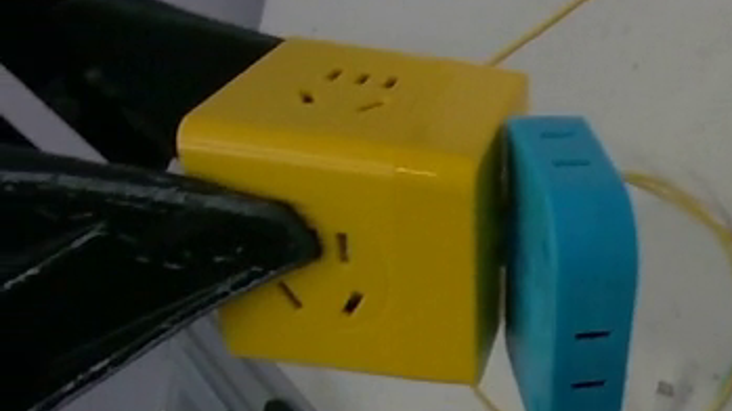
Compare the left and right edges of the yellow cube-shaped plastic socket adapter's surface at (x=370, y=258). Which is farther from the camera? left
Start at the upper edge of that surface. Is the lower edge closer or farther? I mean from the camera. farther
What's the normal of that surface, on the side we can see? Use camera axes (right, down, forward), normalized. [-0.32, 0.43, -0.85]
